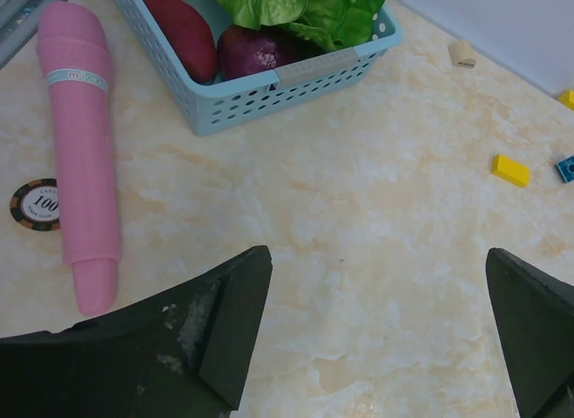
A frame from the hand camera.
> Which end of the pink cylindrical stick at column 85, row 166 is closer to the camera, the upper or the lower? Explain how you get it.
Ends: upper column 67, row 1; lower column 101, row 315
Axis, lower to upper (right, down, forward): (-0.19, -0.96, 0.22)
Result: The lower end
